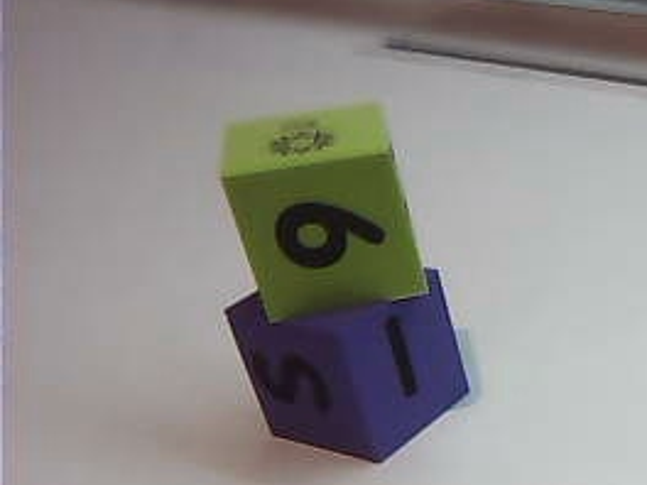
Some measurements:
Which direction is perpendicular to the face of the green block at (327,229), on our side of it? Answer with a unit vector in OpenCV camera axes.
(0.05, 0.40, -0.91)

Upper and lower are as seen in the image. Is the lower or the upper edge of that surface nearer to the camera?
upper

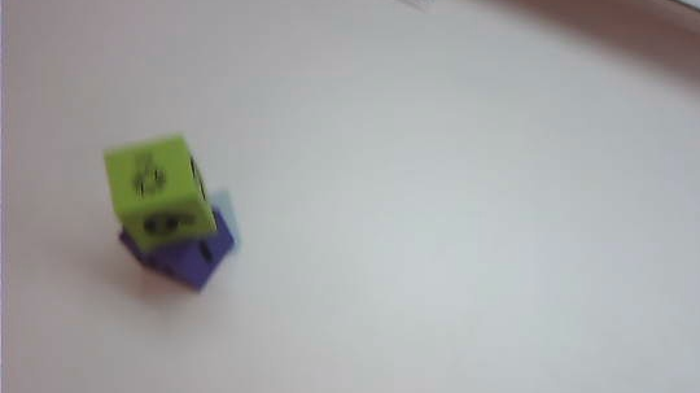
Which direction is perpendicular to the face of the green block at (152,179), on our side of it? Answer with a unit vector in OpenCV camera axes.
(-0.03, -0.52, -0.85)

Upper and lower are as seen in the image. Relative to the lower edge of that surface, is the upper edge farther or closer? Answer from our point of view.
farther

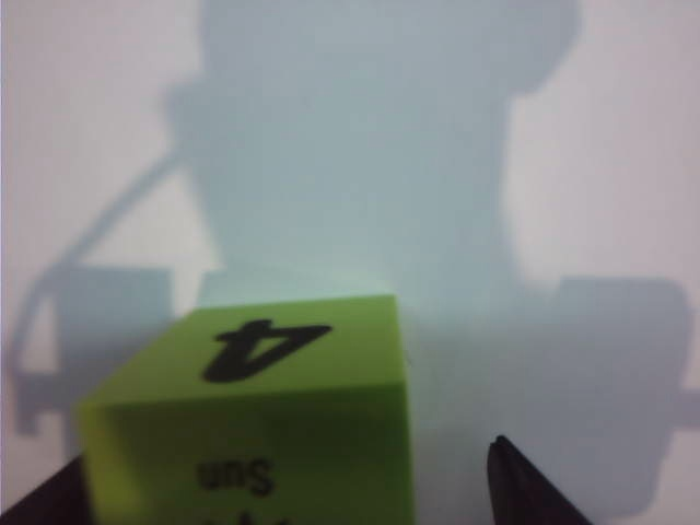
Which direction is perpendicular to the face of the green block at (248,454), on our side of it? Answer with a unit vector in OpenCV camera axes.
(-0.01, 0.17, -0.99)

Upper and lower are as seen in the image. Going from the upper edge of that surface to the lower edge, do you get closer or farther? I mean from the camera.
farther

